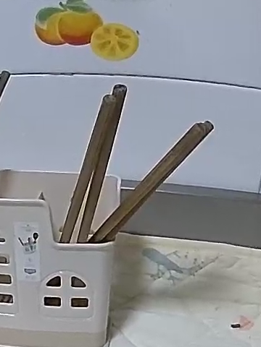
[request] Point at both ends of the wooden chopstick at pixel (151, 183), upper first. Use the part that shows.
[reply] (208, 120) and (92, 245)
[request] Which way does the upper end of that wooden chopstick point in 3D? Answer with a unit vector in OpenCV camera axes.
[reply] [0.53, -0.62, -0.57]
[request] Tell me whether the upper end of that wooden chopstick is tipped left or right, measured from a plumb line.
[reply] Right.
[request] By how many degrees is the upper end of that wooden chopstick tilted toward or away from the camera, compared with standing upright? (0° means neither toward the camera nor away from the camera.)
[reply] 23° toward the camera.
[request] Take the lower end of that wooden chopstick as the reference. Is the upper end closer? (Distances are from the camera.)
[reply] Yes.
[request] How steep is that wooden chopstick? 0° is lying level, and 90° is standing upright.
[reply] 53°.
